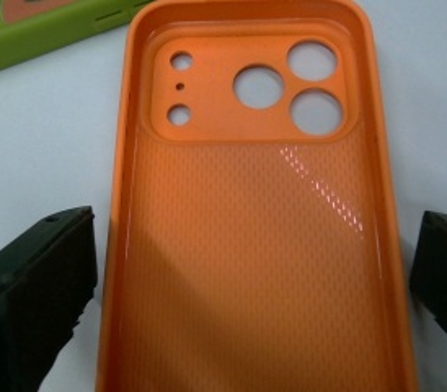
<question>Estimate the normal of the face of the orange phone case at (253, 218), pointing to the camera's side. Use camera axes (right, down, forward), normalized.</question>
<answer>[-0.05, -0.29, -0.96]</answer>
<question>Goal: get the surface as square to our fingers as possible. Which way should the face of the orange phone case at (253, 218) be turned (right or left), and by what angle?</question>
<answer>turn it 5 degrees right</answer>
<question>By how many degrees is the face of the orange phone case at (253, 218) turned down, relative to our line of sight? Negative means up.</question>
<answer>-13</answer>
